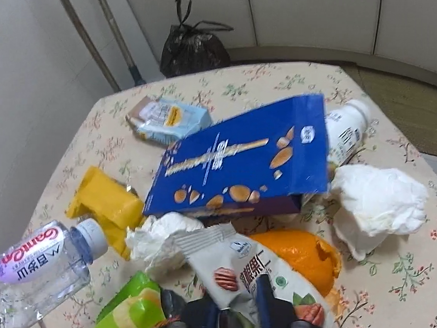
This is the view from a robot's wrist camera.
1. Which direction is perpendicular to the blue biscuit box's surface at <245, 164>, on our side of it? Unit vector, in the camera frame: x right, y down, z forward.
(-0.61, -0.52, -0.60)
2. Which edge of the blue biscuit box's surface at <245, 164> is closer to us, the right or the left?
the right edge
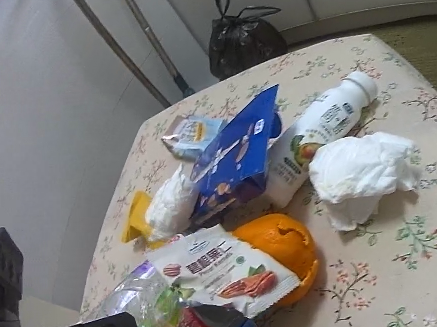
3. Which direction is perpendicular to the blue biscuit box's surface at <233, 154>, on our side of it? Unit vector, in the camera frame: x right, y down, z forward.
(-0.87, -0.38, -0.32)
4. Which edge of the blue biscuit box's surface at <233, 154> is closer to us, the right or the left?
the right edge
